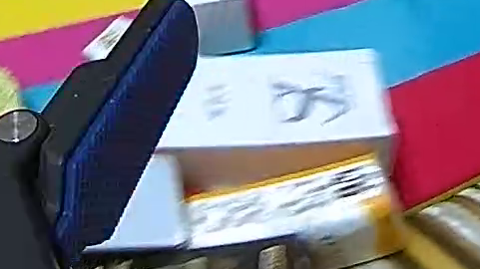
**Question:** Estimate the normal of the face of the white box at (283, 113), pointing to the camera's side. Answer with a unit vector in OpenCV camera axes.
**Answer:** [-0.10, -0.50, -0.86]

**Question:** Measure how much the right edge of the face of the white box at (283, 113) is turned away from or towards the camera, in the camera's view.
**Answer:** 3° towards the camera

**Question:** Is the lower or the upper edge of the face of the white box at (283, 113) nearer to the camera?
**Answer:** the lower edge

